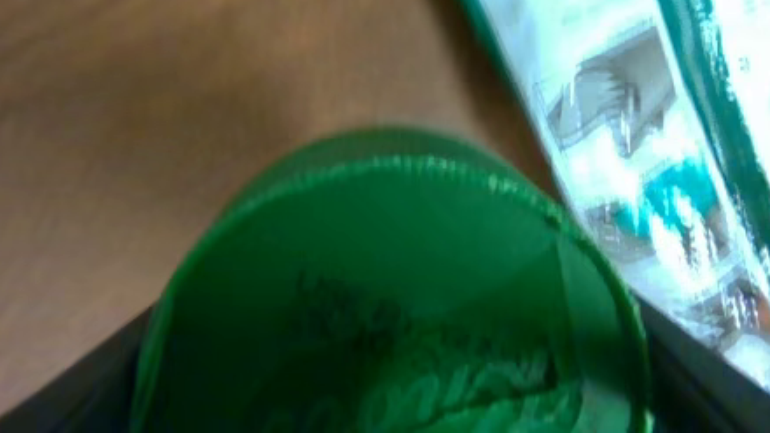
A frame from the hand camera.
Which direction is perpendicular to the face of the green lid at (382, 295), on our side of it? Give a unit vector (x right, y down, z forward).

(0.00, 0.19, -0.98)

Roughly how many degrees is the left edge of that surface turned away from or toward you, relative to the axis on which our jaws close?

toward me by 2°

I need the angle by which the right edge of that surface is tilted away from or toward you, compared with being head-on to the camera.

0°

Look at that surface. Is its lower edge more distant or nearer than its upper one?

more distant

